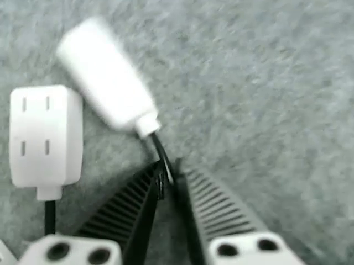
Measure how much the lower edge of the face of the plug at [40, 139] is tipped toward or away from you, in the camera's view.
0 deg.
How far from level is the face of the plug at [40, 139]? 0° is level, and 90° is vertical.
8 deg.
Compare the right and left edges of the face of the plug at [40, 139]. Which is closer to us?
The right edge.
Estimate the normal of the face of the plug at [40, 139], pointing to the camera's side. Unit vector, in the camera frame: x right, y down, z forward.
(-0.10, -0.03, -1.00)
